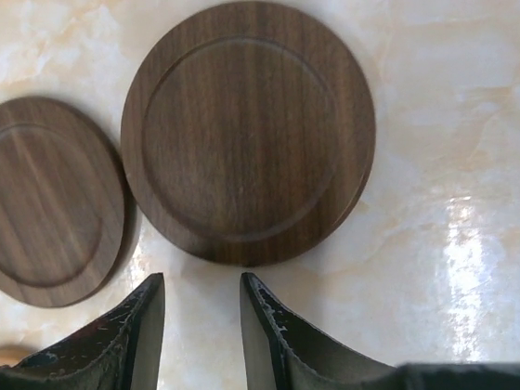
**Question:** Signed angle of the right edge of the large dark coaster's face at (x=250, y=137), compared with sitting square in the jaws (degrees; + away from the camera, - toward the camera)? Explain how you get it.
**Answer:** Normal (right, down, forward): [-0.20, 0.09, -0.98]
Line between the fingertips: [0.99, 0.01, 0.13]
Result: -18

